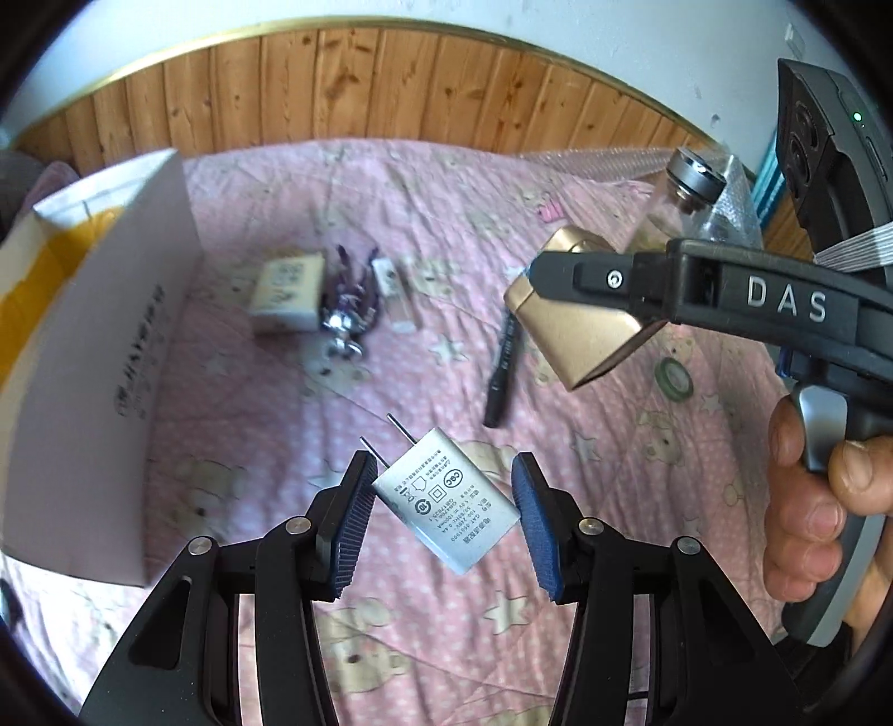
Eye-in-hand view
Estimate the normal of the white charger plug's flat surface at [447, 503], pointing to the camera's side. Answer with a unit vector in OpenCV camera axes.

(0.07, -0.28, -0.96)

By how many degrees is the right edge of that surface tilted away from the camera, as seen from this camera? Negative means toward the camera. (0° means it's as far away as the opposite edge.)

4

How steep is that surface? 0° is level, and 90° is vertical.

20°.

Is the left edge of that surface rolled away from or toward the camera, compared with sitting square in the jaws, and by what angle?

Toward the camera by 2°.

